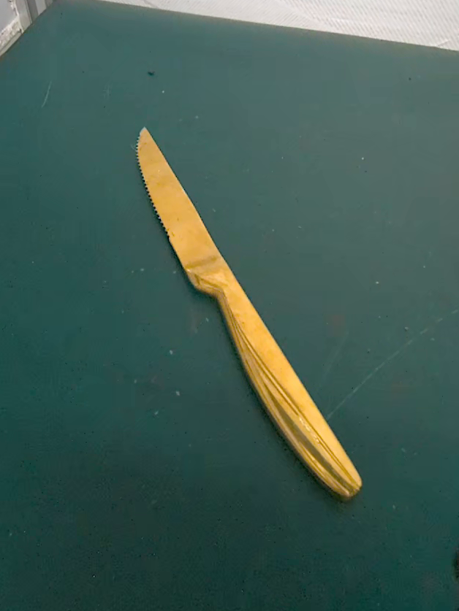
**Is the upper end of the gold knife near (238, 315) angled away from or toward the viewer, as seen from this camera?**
Away from the viewer

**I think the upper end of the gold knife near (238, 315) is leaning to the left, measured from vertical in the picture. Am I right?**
Yes

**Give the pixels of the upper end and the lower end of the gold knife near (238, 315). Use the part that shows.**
(131, 137) and (348, 500)

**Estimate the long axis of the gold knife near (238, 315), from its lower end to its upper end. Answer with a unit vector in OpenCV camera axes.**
(-0.44, -0.70, 0.56)

